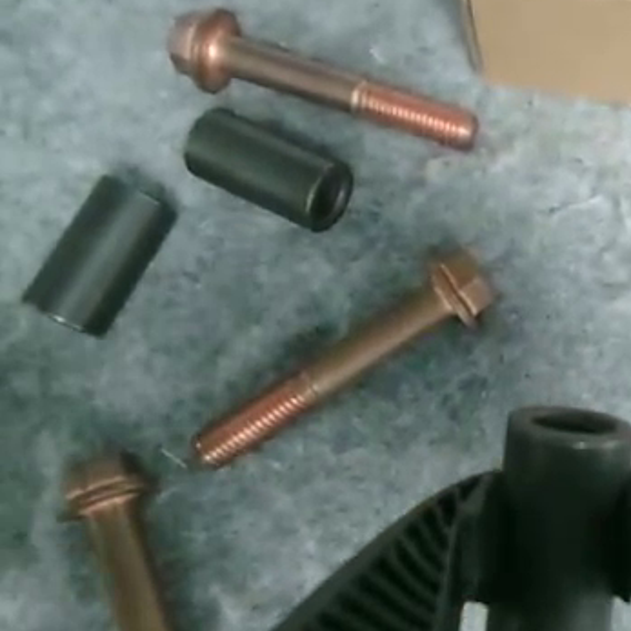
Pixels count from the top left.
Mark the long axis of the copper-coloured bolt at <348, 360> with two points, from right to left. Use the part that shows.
<481, 270> and <200, 461>

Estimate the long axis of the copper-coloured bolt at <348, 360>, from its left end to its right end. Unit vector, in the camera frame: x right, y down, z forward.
[0.81, -0.58, -0.12]

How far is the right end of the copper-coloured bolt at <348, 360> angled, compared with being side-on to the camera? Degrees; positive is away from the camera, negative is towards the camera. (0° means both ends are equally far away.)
-7

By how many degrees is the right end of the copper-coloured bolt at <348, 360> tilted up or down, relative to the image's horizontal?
Up by 34°.

